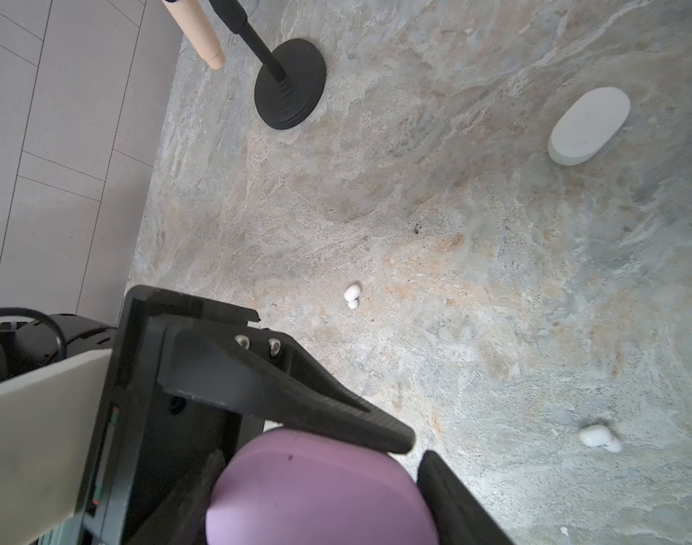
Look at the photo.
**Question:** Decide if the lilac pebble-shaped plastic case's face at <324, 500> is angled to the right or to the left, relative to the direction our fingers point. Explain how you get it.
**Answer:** Normal (right, down, forward): [-0.02, -0.30, -0.96]
Fingers: [-0.08, -0.40, 0.91]
Result: Left.

